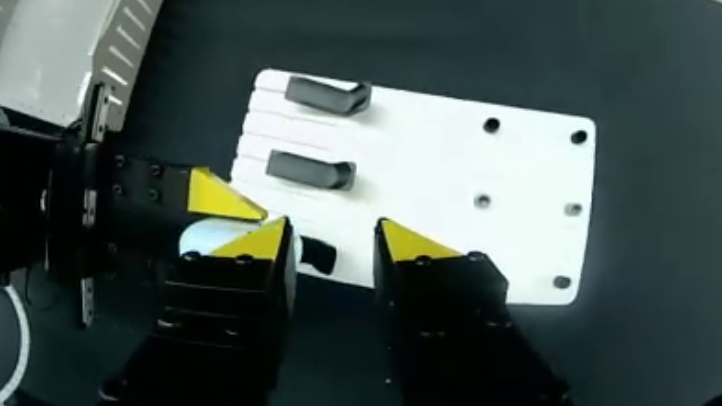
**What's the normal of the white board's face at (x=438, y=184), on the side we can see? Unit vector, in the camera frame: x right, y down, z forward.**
(-0.07, -0.04, -1.00)

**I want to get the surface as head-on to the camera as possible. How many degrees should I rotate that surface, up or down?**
Turn it down by 5°

